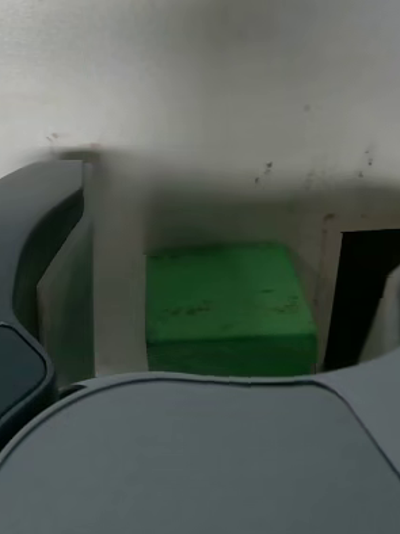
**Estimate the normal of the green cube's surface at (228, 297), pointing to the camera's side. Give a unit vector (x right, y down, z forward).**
[-0.01, -0.80, -0.59]

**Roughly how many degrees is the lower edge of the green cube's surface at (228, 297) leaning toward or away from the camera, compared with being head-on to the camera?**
Toward the camera by 50°

